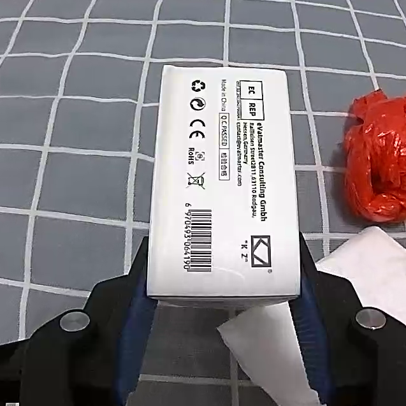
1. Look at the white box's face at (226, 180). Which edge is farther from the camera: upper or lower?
The upper edge
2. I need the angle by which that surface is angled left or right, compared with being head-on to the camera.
4 degrees right
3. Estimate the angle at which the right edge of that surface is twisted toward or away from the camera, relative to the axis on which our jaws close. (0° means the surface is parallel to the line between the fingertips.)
2 degrees away from the camera
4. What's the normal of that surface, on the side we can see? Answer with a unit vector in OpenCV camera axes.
[0.01, -0.29, -0.96]
